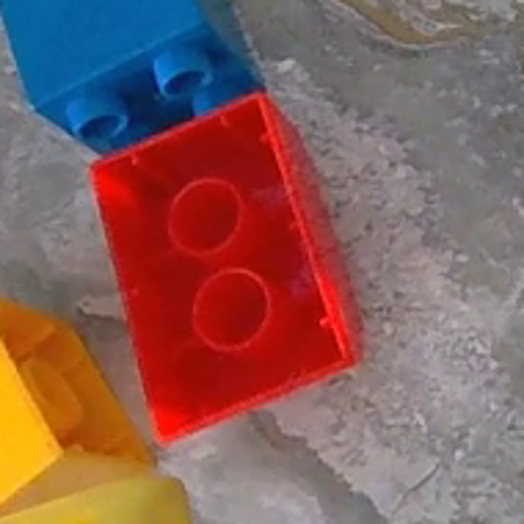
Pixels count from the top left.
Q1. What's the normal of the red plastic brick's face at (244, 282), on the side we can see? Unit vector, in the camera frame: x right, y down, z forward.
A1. x=-0.28, y=-0.28, z=-0.92

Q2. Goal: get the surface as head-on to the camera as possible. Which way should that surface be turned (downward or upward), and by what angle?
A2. Turn it 16° downward.

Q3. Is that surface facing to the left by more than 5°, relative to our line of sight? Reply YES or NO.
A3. YES

